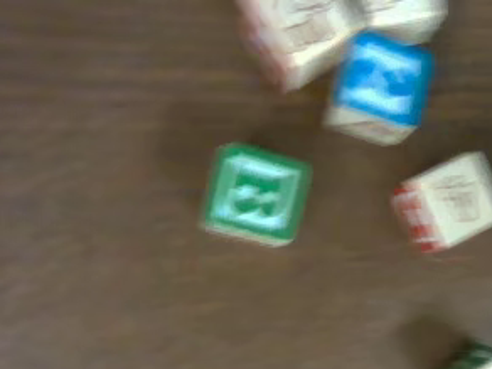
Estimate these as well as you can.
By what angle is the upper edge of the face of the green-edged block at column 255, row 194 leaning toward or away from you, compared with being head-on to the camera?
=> away from me by 8°
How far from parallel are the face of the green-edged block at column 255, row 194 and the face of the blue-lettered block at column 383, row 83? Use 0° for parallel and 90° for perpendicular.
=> 1°
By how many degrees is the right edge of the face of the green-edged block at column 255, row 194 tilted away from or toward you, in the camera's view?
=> toward me by 2°
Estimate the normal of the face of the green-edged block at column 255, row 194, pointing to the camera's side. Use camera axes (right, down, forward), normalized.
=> (-0.05, -0.15, -0.99)
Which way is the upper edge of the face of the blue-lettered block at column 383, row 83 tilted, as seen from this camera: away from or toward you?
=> away from me
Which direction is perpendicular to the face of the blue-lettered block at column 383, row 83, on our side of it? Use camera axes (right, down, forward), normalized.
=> (-0.05, -0.14, -0.99)
